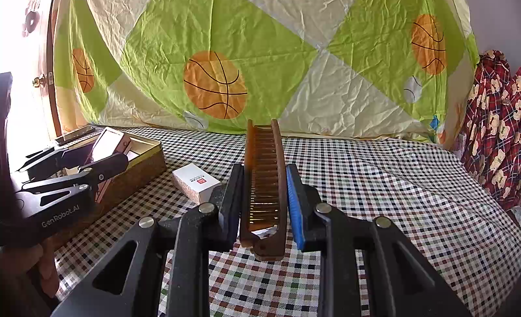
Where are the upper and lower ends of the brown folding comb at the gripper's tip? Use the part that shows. (263, 119) and (266, 261)
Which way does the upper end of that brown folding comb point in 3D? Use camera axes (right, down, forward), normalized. (-0.01, -0.82, 0.58)
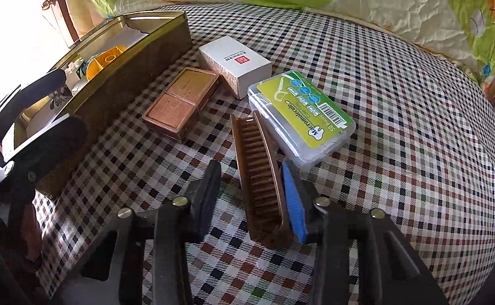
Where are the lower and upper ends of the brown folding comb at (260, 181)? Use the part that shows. (274, 249) and (246, 112)
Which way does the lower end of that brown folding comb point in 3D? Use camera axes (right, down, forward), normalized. (0.15, 0.86, -0.49)
